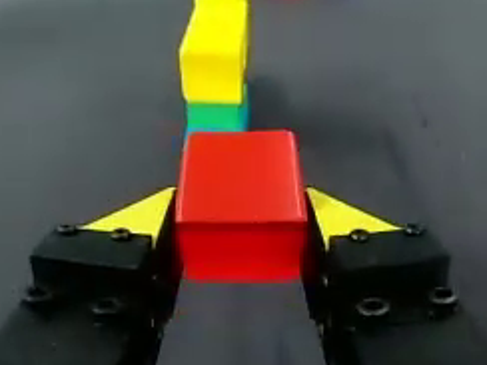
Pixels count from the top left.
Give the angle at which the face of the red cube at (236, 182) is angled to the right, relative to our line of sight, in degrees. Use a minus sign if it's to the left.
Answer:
0
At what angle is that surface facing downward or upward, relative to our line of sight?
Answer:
41 degrees upward
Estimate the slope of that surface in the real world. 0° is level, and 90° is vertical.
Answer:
2 degrees
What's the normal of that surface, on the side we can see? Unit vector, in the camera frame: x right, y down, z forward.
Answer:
[0.01, -0.66, -0.75]
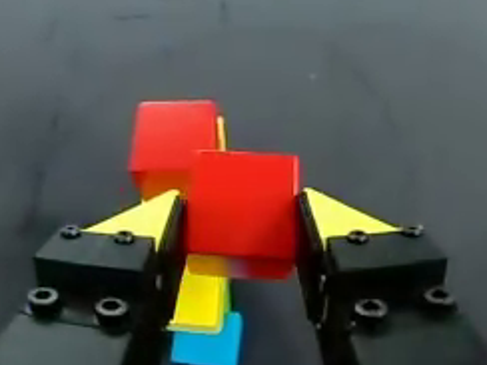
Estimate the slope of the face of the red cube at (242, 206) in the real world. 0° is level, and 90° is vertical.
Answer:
3 degrees
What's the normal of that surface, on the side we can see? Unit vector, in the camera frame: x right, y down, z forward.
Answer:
[-0.01, -0.41, -0.91]
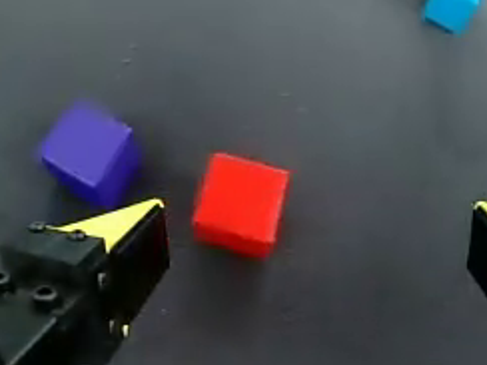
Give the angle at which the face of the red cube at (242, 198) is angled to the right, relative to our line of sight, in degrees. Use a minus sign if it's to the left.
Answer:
4
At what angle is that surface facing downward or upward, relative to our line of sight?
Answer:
17 degrees upward
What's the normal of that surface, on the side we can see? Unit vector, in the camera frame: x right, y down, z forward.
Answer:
[0.06, -0.33, -0.94]
